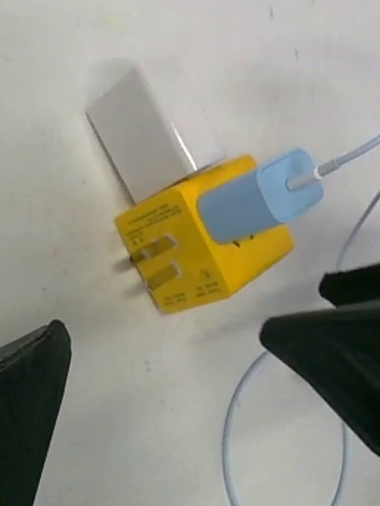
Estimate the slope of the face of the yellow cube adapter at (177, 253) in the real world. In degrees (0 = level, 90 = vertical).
88°
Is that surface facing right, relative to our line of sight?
no
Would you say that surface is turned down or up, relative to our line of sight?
down
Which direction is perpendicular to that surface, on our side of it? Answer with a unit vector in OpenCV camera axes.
(-0.63, 0.39, -0.67)
